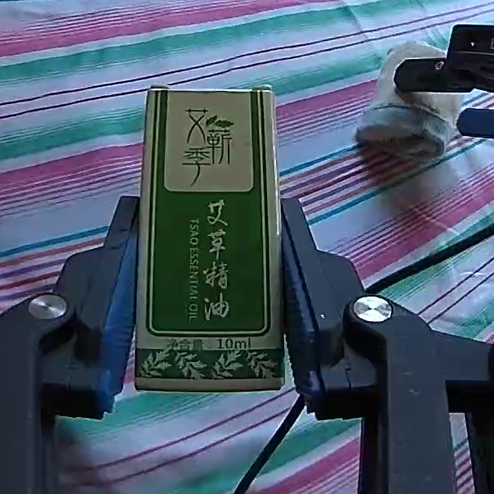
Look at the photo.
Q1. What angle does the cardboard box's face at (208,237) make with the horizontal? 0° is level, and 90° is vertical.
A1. 16 degrees

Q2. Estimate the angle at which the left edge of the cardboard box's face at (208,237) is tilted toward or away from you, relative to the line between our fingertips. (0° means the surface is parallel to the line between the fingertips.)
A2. away from me by 2 degrees

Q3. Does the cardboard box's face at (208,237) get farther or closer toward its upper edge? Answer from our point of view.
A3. farther

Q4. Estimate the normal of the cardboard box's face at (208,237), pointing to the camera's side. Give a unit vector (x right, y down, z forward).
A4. [0.05, -0.17, -0.98]

